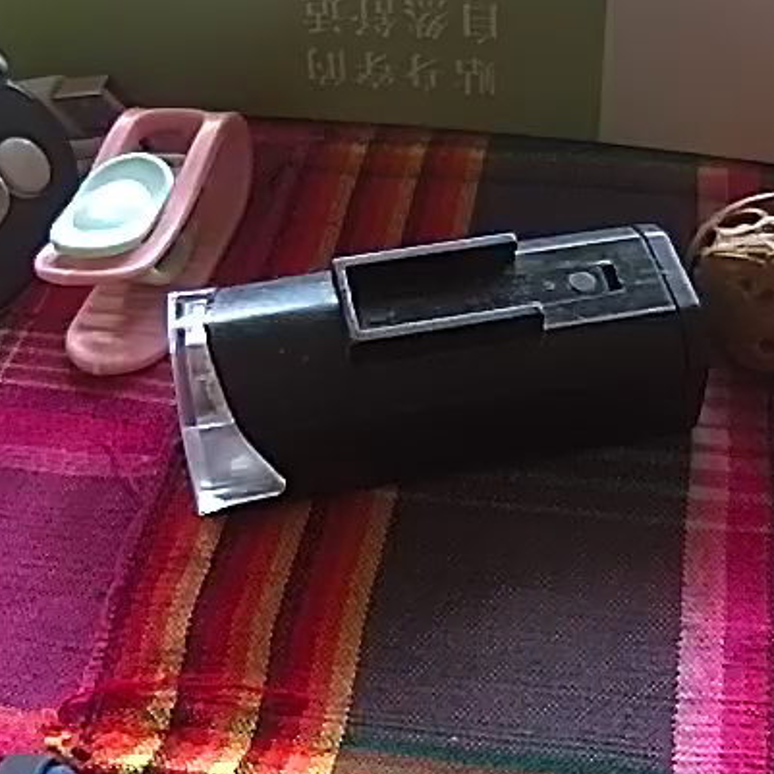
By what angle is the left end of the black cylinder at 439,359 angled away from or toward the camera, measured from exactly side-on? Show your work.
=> Ends: left 176,412; right 703,310
Axis, right to left (right, down, forward): (-0.98, 0.19, -0.11)
Result: 9° toward the camera
